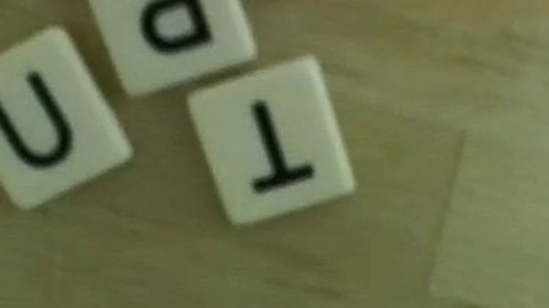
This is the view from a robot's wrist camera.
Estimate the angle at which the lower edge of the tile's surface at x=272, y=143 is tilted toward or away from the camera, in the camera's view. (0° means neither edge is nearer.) 3 degrees away from the camera
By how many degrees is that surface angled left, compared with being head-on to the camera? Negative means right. 6
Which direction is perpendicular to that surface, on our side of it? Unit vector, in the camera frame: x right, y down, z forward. x=-0.11, y=0.05, z=-0.99
